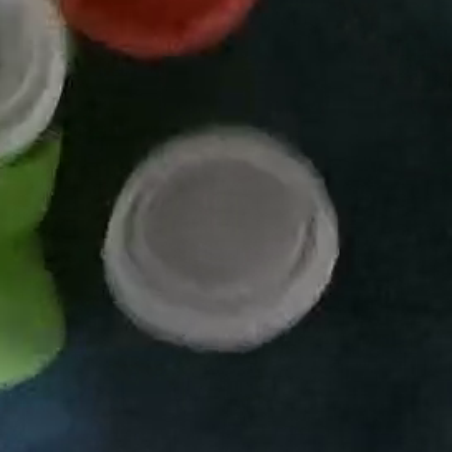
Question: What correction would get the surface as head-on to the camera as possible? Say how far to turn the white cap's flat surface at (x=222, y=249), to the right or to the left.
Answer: 0°

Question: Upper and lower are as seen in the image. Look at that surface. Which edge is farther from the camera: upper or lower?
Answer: the lower edge

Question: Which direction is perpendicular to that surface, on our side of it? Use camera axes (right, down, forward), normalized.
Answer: [0.00, 0.36, -0.93]

